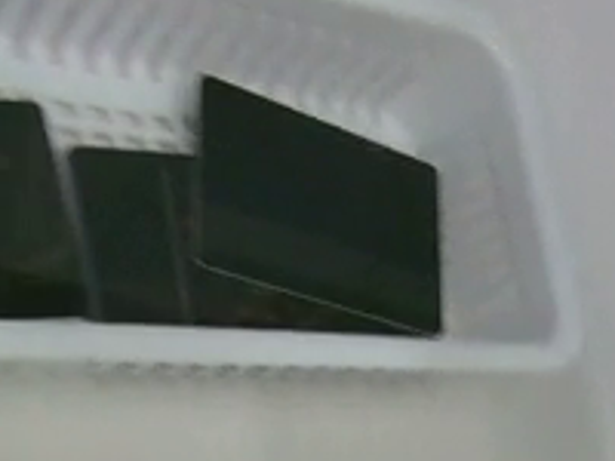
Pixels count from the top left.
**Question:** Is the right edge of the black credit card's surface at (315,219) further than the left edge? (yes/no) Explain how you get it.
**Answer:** Normal (right, down, forward): (0.61, -0.36, -0.71)
Result: yes

